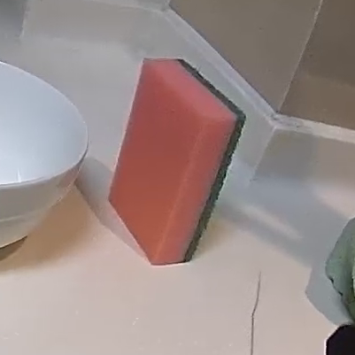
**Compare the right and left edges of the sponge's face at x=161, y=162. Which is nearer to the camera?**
right

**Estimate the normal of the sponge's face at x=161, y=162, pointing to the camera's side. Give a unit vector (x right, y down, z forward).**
[-0.79, 0.07, -0.61]

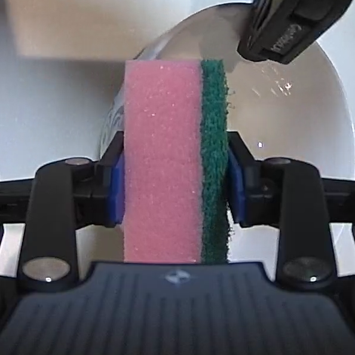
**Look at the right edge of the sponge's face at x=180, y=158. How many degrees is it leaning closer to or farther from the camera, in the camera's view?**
closer by 4°

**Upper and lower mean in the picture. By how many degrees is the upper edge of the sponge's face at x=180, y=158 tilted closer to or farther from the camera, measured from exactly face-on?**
closer by 3°

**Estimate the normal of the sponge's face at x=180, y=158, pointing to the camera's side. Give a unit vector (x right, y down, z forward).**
[-0.08, 0.09, -0.99]

